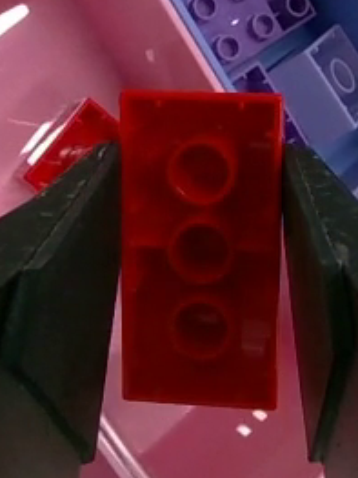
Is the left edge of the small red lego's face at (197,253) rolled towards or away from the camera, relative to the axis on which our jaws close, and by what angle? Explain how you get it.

Normal (right, down, forward): (-0.10, 0.20, -0.97)
Line between the fingertips: (1.00, 0.00, -0.07)
Result: away from the camera by 2°

